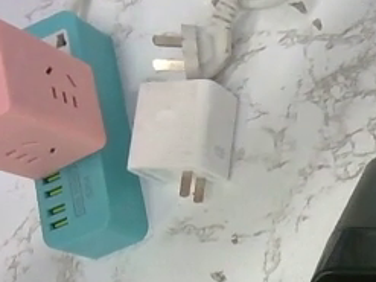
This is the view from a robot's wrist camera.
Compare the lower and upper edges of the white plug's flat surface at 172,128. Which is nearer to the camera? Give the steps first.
Normal (right, down, forward): x=-0.57, y=-0.35, z=-0.75
Result: Lower.
